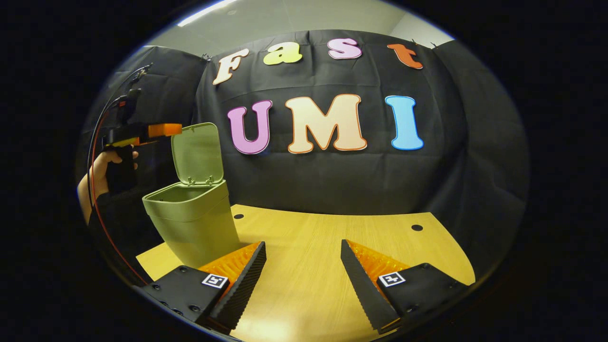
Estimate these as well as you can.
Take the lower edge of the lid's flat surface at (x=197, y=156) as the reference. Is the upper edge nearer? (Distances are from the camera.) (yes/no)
Yes
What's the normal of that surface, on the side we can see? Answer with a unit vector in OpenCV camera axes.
[0.13, 0.28, -0.95]
